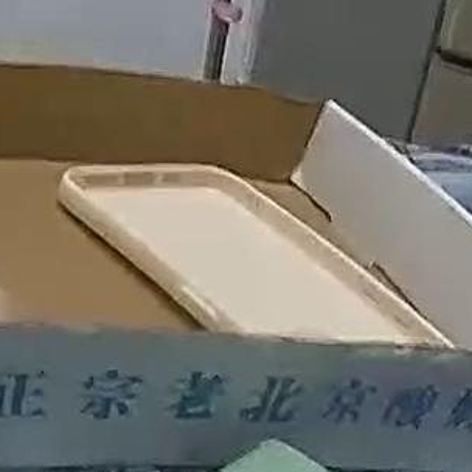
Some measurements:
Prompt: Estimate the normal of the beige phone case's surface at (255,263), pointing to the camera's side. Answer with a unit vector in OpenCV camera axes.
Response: x=0.26, y=-0.88, z=-0.39

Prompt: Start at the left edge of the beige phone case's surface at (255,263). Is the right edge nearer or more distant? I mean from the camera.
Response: more distant

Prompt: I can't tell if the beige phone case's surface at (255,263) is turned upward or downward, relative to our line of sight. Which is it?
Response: up

